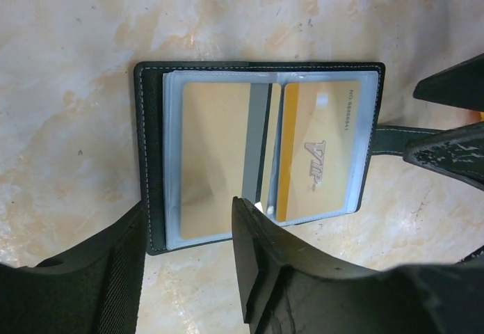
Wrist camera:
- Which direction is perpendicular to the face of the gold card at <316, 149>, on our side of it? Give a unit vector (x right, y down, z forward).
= [0.51, 0.27, -0.82]
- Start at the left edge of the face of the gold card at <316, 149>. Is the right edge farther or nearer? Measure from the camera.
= Farther
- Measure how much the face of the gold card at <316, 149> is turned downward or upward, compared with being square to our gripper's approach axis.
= Upward by 33 deg
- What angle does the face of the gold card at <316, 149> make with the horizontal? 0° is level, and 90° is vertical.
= 2 deg
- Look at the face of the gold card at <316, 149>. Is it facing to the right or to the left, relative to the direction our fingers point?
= To the right
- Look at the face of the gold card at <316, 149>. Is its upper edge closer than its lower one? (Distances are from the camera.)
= Yes
